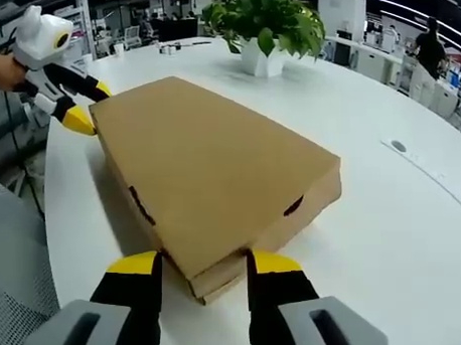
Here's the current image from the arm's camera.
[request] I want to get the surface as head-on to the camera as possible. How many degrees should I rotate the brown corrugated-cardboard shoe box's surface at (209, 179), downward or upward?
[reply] Turn it 44 deg down
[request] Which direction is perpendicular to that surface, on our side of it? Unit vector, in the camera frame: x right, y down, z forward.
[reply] x=0.01, y=-0.72, z=-0.69
